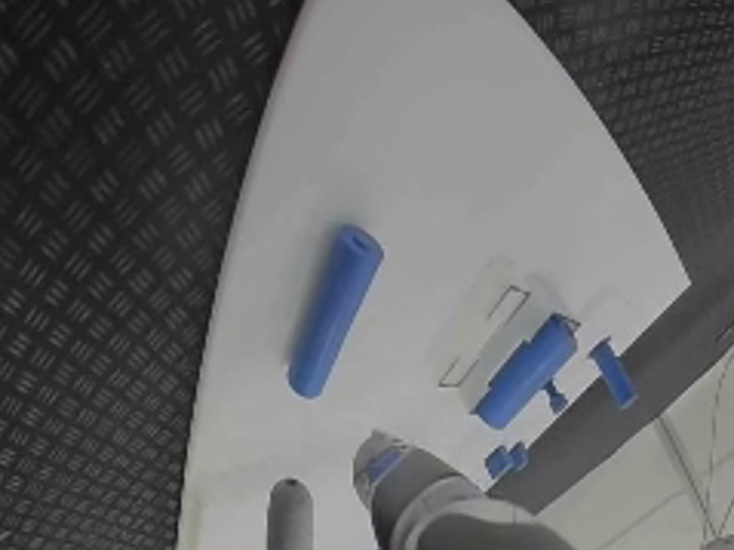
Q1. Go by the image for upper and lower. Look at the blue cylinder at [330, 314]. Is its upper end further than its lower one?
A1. No

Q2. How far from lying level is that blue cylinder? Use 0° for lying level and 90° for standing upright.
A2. 0°

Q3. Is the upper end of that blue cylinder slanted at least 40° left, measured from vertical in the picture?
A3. No

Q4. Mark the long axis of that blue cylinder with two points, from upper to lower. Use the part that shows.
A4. [364, 233] and [299, 394]

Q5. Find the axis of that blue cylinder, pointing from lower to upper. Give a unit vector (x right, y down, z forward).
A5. (0.43, -0.79, -0.44)

